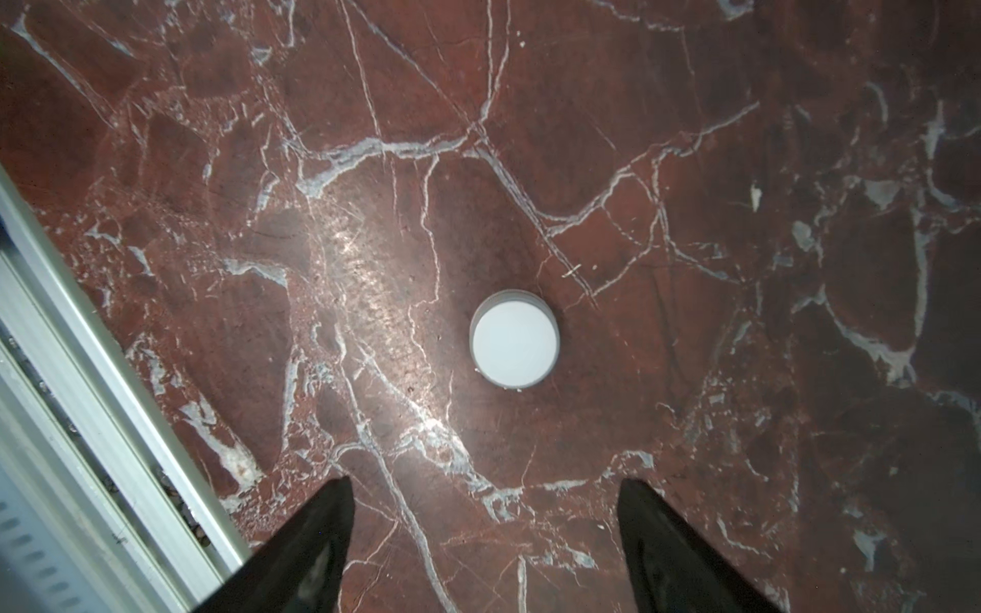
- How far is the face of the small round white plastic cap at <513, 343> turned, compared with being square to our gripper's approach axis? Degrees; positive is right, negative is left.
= -2
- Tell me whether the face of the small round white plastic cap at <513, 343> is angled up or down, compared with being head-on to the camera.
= Down
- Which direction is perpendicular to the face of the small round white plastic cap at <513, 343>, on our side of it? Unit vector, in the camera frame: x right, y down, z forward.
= [-0.01, 0.22, -0.98]
